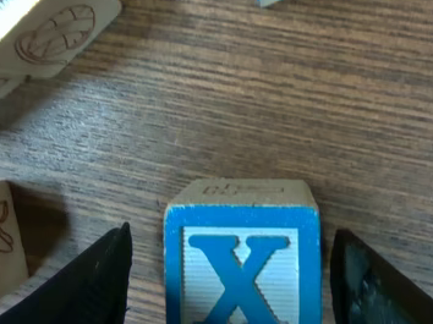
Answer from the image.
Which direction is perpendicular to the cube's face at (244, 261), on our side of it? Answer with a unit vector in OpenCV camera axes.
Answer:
x=-0.17, y=0.08, z=-0.98
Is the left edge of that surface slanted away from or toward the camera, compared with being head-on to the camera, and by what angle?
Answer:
away from the camera by 6°
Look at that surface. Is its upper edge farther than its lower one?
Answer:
nope
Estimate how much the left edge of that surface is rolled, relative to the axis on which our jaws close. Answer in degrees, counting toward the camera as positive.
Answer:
-7
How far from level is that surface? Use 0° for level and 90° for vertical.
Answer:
3°
